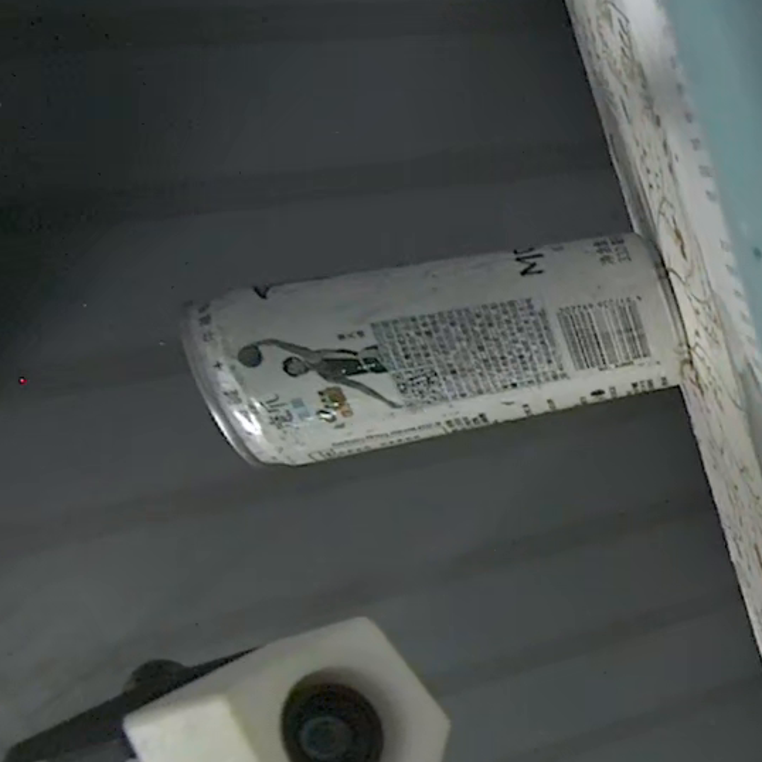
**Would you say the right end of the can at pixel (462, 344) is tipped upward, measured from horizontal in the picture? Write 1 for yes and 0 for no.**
1

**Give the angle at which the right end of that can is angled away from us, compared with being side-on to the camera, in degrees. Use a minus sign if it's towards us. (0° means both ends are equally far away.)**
-4

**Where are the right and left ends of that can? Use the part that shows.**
(672, 297) and (206, 402)

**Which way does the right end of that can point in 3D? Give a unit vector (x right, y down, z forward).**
x=0.94, y=-0.32, z=-0.12

